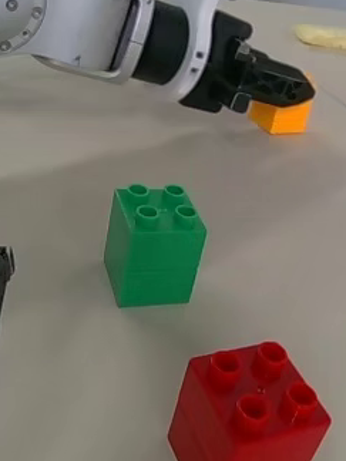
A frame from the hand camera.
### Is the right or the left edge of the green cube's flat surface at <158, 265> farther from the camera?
The right edge.

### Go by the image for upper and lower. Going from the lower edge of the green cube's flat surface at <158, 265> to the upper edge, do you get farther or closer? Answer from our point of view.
Closer.

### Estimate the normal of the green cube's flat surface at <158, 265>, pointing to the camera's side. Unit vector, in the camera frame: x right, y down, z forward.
x=0.28, y=0.57, z=-0.77

